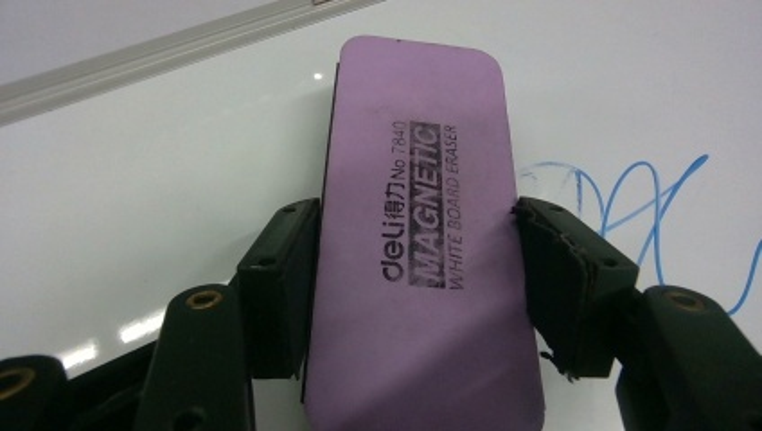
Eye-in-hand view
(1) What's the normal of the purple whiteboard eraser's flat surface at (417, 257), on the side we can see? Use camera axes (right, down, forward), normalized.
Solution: [0.12, -0.38, -0.92]
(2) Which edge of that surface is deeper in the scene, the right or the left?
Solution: The right edge
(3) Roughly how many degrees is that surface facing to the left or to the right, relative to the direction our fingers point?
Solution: 9 degrees to the right
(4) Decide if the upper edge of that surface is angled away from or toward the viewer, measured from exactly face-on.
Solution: Away from the viewer
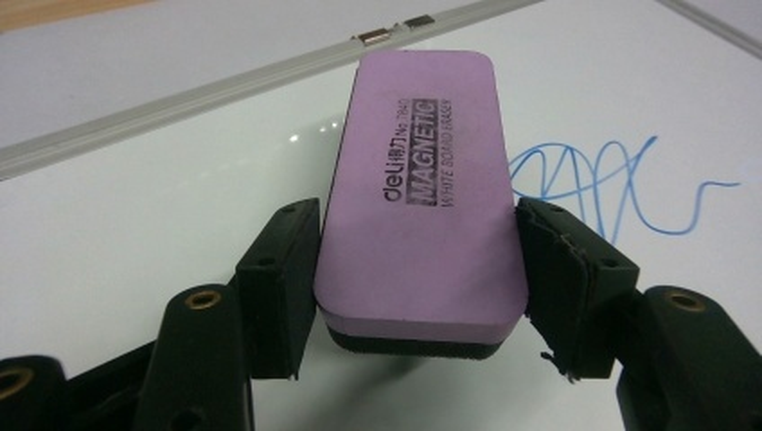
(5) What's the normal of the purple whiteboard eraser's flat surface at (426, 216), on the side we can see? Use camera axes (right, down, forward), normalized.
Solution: [-0.01, -0.55, -0.84]
